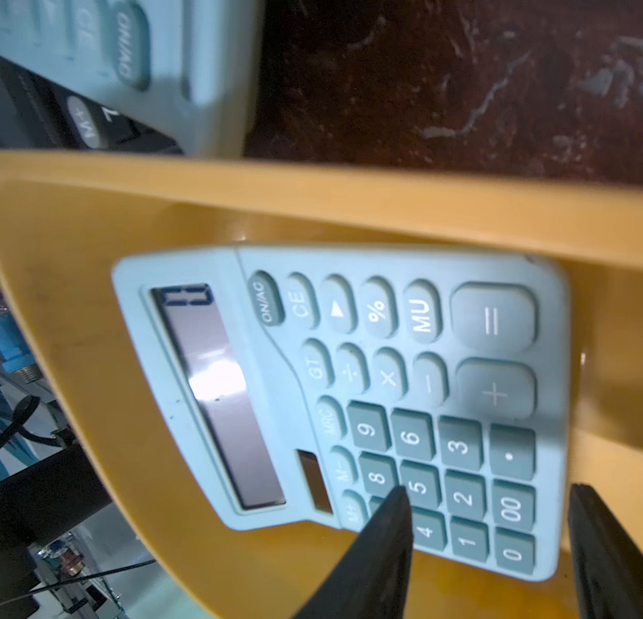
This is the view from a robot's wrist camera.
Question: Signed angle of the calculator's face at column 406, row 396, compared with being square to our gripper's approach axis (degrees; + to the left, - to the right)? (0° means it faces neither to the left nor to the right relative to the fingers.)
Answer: 15

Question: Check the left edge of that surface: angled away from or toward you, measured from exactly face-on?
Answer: away

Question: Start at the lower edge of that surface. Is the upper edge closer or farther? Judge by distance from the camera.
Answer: closer

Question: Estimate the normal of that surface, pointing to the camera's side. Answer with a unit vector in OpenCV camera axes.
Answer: x=-0.62, y=0.39, z=-0.69

